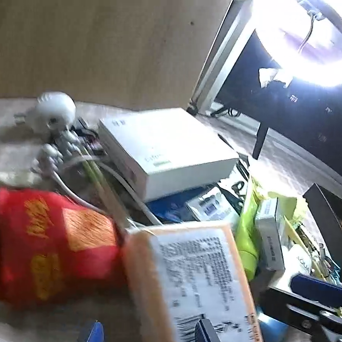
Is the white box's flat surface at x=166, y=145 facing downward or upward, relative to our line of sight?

up

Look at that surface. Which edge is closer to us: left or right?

left

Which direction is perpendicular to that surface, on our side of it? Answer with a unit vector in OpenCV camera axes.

(0.19, -0.79, -0.58)

